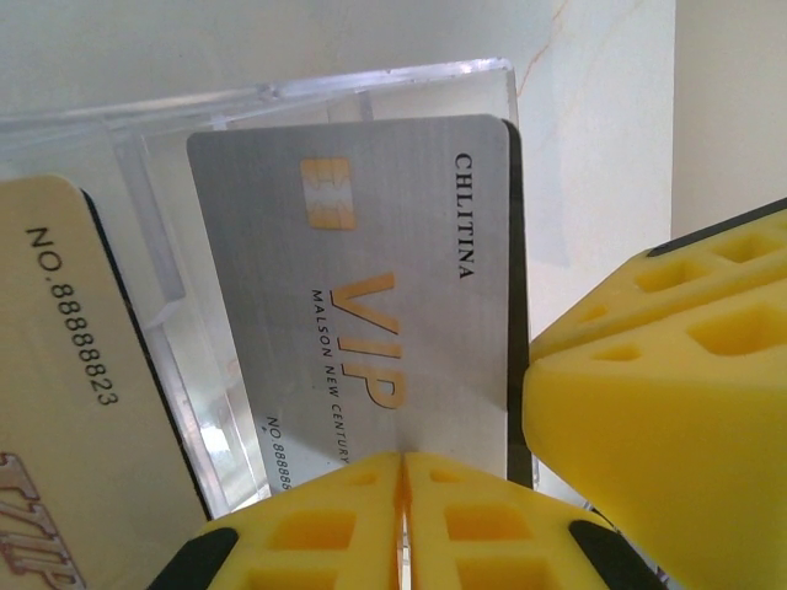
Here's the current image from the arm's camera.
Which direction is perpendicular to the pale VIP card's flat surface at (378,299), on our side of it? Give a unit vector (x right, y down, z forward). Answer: x=-0.28, y=0.38, z=-0.88
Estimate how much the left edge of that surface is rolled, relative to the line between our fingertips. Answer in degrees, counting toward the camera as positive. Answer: -16
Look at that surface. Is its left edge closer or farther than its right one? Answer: Farther.
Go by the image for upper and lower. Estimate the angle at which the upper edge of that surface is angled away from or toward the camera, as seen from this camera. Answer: Toward the camera by 24 degrees.
